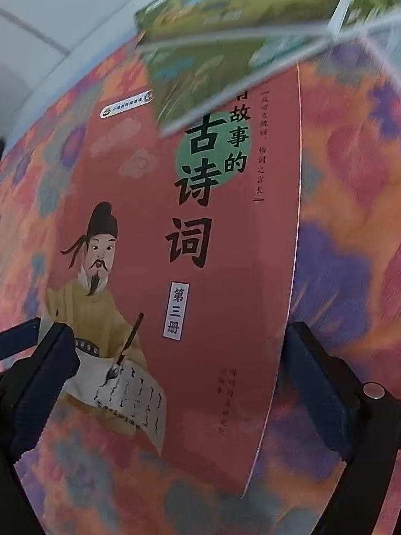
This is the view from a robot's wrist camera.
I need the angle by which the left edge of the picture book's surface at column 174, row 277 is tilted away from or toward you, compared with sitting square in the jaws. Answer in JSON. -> {"direction": "away", "degrees": 37}
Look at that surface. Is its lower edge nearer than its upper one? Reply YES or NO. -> YES
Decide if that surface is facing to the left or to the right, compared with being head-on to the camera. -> left
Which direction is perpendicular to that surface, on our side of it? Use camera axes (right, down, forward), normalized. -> (-0.54, -0.16, -0.83)
